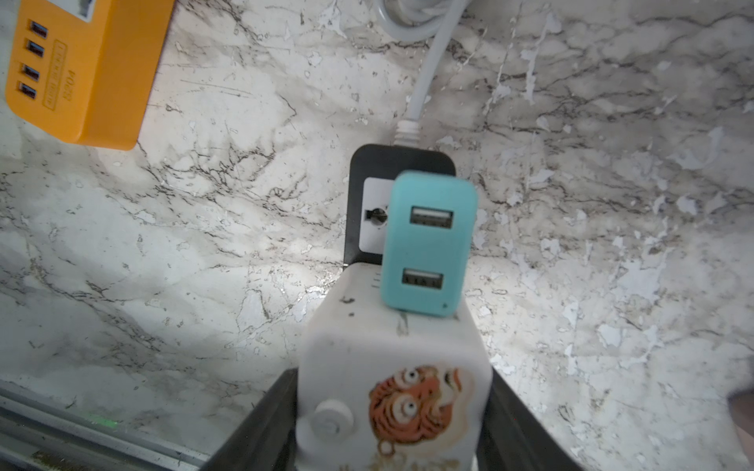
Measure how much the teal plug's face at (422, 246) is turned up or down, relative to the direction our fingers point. 18° up
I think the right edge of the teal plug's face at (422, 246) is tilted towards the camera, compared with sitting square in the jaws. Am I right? yes
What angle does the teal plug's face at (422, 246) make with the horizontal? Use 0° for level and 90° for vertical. 4°
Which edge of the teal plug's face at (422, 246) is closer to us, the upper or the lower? upper
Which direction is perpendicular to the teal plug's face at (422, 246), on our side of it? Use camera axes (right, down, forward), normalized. x=-0.17, y=0.15, z=-0.97
